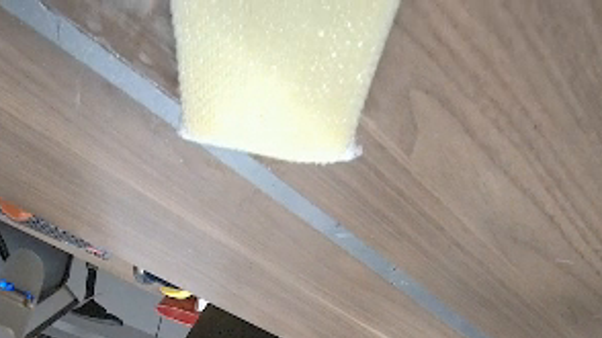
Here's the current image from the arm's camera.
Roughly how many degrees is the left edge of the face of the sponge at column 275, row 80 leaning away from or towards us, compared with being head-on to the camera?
10° away from us.
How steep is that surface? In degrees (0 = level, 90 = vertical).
21°.
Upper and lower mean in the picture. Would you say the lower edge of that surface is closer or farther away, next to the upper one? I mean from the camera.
Farther away.
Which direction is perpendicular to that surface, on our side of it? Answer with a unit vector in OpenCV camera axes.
x=-0.13, y=0.61, z=-0.78
